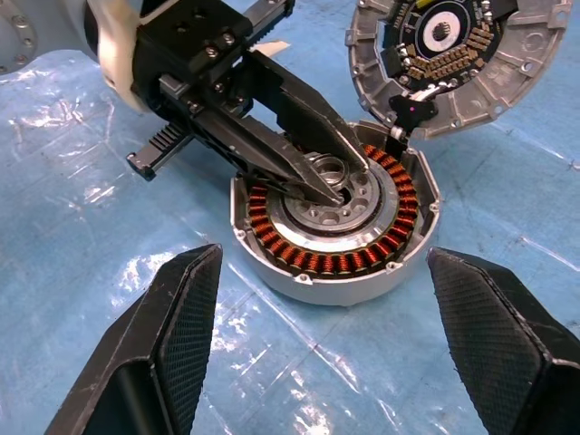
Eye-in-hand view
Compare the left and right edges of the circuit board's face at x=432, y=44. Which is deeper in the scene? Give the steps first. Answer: Normal (right, down, forward): [-0.68, 0.20, -0.71]
Result: left
